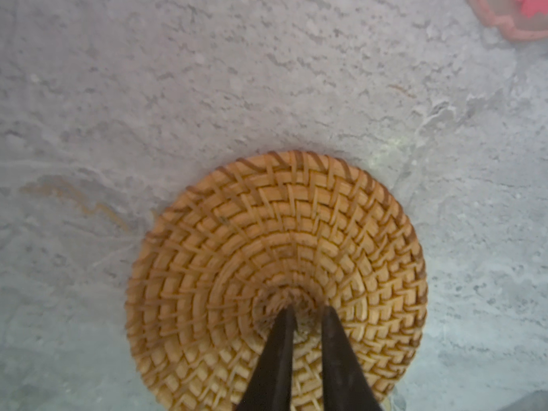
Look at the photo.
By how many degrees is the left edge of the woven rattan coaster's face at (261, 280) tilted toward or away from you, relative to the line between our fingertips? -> Toward by 8°.
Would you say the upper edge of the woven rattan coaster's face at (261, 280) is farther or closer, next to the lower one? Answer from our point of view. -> Closer.
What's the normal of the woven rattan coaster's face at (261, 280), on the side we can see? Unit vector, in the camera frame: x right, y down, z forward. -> (0.02, 0.27, -0.96)
